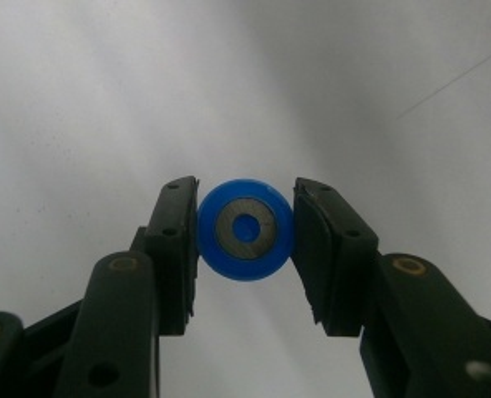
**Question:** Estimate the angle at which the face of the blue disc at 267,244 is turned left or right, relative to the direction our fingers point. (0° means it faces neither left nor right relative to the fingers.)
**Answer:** 0 degrees

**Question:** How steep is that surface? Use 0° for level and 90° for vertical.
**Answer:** 8 degrees

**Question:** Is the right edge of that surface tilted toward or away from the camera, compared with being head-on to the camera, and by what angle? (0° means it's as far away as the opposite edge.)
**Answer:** away from the camera by 8 degrees

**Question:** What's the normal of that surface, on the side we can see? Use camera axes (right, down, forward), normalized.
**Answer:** (0.09, 0.02, -1.00)

